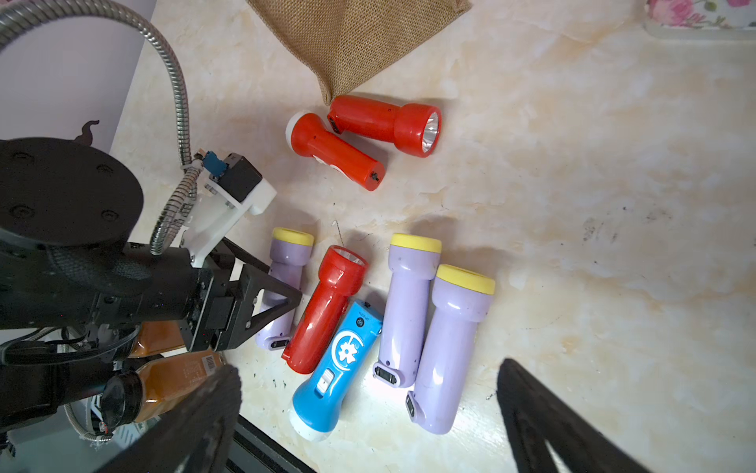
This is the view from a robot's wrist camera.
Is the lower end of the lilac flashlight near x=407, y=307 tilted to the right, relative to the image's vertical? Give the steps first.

Ends: lower x=393, y=386; upper x=419, y=236
Result: No.

